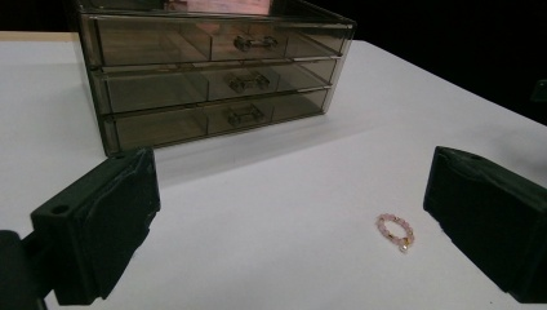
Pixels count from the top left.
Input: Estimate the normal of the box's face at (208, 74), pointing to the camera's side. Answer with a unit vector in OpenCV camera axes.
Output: x=0.56, y=0.57, z=-0.60
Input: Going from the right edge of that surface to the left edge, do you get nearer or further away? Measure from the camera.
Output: Nearer.
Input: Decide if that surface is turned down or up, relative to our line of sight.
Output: Down.
